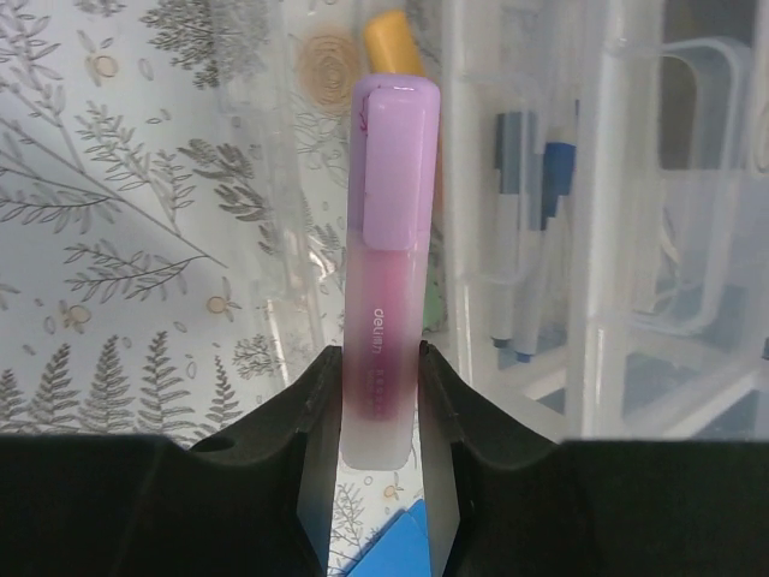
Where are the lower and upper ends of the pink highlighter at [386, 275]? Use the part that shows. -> [374, 470] and [398, 75]
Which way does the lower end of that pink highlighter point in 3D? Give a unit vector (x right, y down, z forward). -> x=-0.06, y=0.97, z=0.22
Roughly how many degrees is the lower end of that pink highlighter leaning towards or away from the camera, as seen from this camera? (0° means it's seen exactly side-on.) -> 13° away from the camera
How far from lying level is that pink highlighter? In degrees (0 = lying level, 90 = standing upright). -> 1°
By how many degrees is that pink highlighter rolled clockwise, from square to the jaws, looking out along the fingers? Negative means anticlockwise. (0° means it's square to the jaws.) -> 4
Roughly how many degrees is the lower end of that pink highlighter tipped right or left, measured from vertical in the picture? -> 3° left
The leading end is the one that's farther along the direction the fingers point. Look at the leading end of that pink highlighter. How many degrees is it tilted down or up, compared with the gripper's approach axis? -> 53° up
